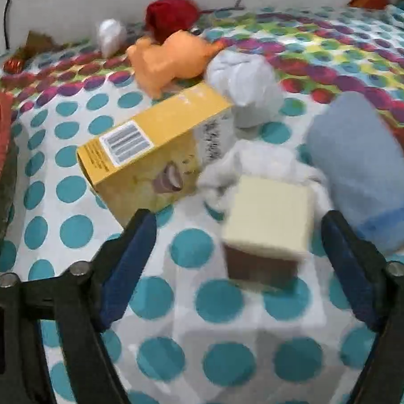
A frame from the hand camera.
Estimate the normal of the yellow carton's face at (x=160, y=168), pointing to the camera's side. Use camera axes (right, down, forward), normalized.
[0.56, 0.64, -0.52]
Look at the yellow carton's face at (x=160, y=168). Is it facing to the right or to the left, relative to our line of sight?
Right
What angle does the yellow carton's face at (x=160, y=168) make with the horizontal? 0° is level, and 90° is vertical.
87 degrees
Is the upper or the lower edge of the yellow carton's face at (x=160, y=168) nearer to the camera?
Upper
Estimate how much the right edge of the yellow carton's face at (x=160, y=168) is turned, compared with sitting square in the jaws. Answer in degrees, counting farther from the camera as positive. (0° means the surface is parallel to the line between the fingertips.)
39
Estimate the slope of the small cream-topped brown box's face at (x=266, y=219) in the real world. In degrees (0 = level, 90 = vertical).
1 degree
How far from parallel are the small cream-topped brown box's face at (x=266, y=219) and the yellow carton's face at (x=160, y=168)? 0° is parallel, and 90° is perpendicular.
87 degrees
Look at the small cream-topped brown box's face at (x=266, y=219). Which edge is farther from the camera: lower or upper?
Upper
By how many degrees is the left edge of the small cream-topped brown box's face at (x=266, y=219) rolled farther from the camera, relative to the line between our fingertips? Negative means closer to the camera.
1
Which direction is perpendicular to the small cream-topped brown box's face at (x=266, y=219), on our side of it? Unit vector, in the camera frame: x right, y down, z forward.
[-0.10, -0.53, -0.84]
